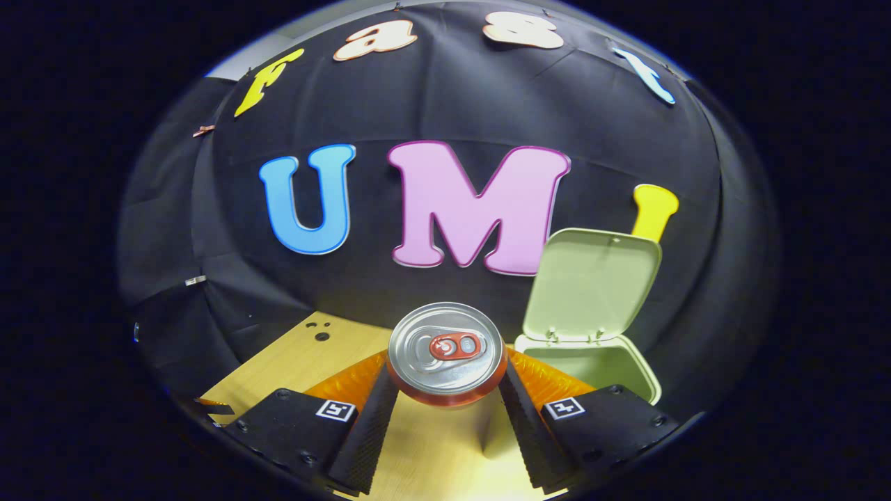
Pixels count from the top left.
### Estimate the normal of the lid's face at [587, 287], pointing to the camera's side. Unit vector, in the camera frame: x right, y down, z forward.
x=-0.22, y=0.29, z=-0.93

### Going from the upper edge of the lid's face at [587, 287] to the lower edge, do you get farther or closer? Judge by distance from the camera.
farther

